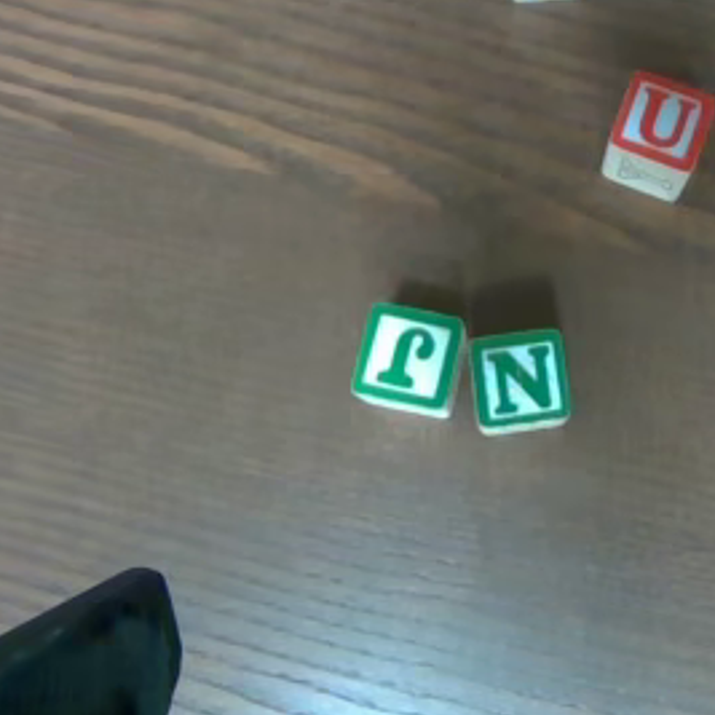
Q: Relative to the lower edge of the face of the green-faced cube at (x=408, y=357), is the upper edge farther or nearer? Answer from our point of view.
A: farther
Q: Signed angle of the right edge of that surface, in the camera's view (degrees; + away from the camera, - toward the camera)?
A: -8
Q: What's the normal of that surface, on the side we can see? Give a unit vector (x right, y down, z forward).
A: (-0.18, -0.14, -0.97)
